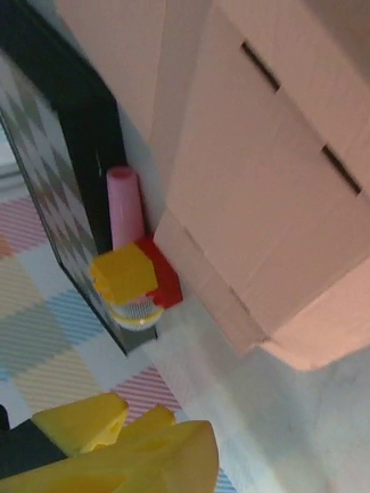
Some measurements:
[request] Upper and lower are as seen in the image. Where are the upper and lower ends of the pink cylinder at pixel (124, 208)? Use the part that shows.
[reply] (121, 166) and (128, 248)
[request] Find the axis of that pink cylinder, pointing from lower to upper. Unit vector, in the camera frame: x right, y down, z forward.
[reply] (0.02, -0.78, -0.63)
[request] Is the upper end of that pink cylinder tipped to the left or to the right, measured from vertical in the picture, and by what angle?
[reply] 5 degrees to the left
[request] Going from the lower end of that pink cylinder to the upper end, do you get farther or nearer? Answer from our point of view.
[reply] Nearer
